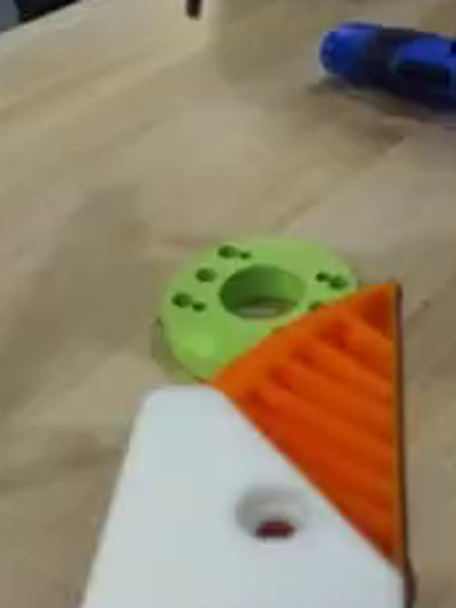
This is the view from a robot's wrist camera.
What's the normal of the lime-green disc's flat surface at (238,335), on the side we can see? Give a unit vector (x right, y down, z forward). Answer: [-0.11, -0.77, -0.63]
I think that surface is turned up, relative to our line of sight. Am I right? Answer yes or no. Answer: Yes.
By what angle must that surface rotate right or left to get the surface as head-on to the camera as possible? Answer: Turn it right by 9°.
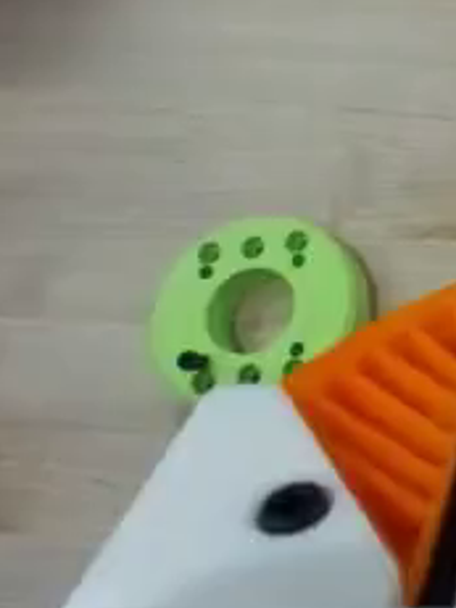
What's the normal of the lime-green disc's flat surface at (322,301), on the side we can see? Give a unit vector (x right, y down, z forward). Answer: [-0.46, -0.26, -0.85]
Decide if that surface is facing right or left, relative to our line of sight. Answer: Left.
